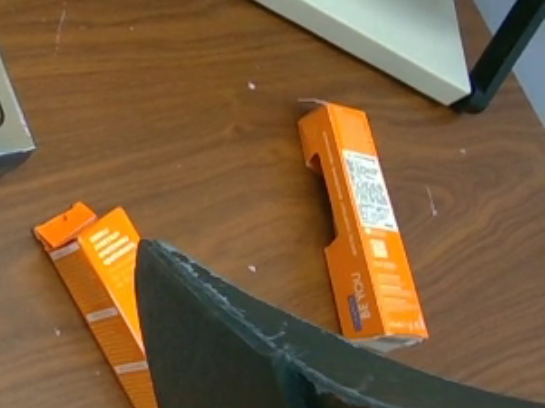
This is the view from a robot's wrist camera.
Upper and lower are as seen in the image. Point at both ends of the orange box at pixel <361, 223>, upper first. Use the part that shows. <336, 103> and <388, 350>
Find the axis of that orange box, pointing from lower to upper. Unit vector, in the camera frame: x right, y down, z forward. [-0.13, -0.94, 0.30]
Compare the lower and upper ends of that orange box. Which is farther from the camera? Upper.
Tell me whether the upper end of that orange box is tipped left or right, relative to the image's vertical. Left.
